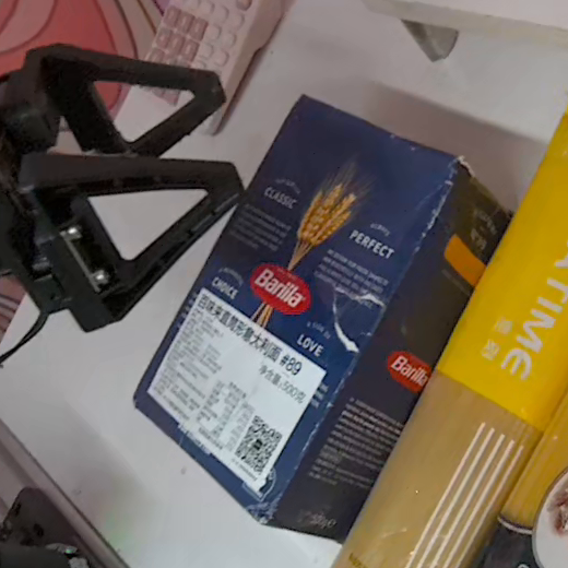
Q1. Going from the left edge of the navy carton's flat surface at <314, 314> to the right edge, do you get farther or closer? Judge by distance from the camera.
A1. Closer.

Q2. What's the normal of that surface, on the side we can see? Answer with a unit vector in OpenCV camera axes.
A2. x=-0.63, y=-0.42, z=-0.65

